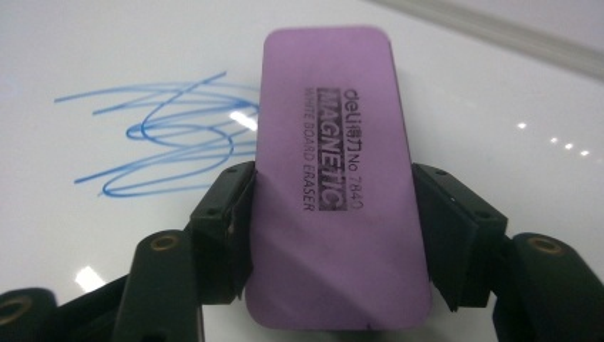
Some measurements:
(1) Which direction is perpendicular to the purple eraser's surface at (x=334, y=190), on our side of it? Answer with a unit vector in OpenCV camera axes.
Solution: [-0.05, -0.33, -0.94]
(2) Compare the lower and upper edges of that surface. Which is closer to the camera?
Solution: The lower edge
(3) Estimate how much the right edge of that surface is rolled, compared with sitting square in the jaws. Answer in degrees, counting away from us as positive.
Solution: -4
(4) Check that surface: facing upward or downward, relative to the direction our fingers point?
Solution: Up
